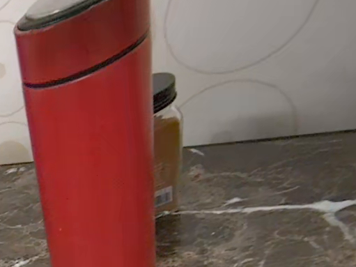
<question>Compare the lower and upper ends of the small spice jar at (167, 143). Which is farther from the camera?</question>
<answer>lower</answer>
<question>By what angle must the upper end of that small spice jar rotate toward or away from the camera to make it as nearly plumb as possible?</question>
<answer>0 degrees</answer>
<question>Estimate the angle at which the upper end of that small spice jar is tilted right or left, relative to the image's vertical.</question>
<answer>left by 1 degree</answer>
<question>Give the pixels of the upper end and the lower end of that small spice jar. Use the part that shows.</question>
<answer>(165, 70) and (168, 211)</answer>
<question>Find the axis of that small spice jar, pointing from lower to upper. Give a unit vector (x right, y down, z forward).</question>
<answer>(-0.13, -0.89, -0.43)</answer>
